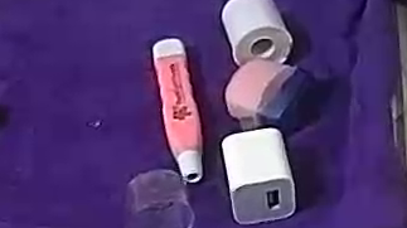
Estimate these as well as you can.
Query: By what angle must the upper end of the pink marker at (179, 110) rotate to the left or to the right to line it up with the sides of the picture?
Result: Turn it 11 deg right.
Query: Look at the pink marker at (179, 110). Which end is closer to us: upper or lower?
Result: Lower.
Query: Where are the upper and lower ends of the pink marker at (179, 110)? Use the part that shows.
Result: (166, 38) and (193, 182)
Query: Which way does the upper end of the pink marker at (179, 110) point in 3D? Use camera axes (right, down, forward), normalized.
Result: x=-0.16, y=-0.72, z=0.67
